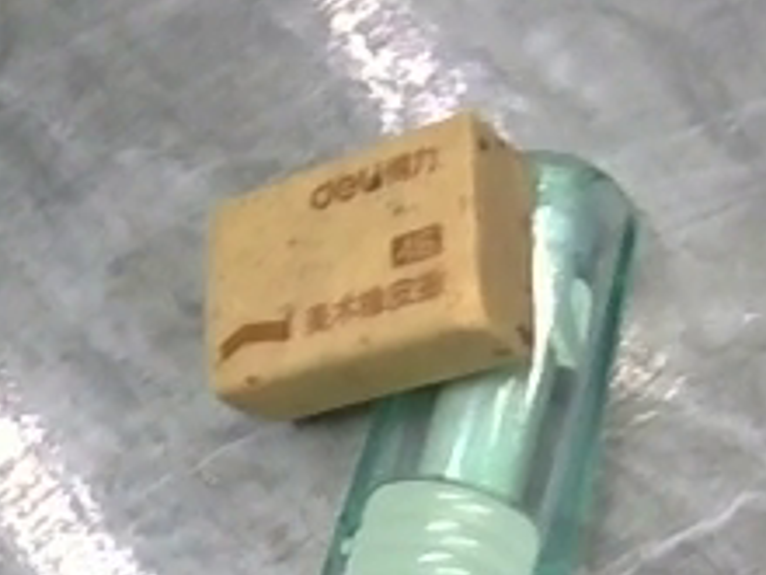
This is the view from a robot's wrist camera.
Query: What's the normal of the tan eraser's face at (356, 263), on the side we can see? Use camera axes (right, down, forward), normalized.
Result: x=-0.54, y=-0.31, z=-0.78
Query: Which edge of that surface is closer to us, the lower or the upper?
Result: lower
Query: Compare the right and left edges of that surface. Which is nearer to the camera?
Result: right
